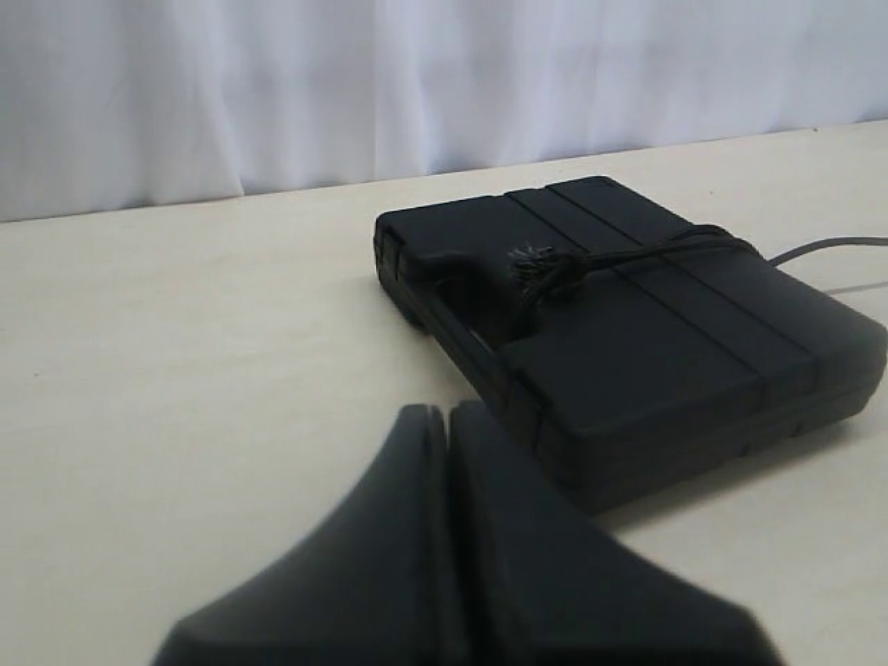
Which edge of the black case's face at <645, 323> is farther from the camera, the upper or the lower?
upper
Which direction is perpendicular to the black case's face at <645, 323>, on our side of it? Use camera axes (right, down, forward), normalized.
[0.00, -0.81, -0.58]
